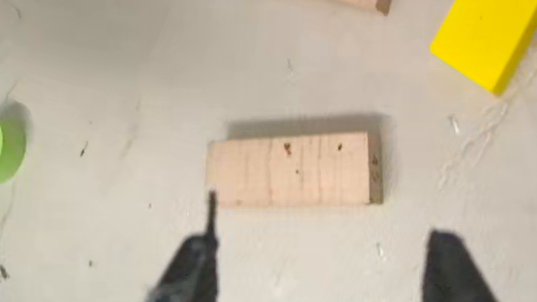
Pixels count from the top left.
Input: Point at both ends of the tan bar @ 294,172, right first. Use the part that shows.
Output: 380,170 and 206,175
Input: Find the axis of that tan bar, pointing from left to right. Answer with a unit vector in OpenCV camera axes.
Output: (0.88, -0.02, -0.48)
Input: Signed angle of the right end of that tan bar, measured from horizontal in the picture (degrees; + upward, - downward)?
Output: 2
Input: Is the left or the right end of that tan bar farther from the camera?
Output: the left end
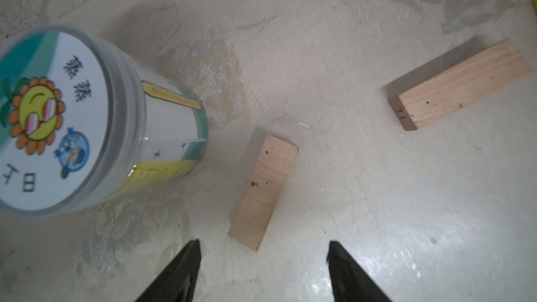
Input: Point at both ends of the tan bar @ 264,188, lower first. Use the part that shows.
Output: 241,243 and 284,140
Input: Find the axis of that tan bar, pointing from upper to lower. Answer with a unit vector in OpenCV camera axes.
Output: (-0.41, 0.91, 0.09)
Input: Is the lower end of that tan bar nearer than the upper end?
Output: no
